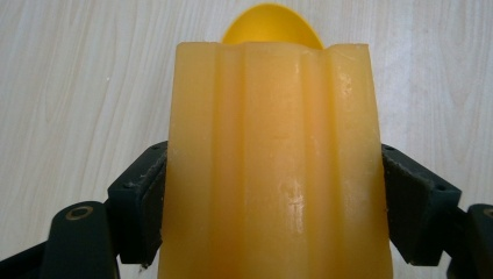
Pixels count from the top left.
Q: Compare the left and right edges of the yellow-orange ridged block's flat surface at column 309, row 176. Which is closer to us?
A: The left edge.
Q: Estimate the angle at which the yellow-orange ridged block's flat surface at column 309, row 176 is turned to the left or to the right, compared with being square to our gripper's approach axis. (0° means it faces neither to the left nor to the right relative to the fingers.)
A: To the right by 6°.
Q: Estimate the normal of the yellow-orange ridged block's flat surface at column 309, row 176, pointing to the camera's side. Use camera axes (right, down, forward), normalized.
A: (0.09, -0.17, -0.98)
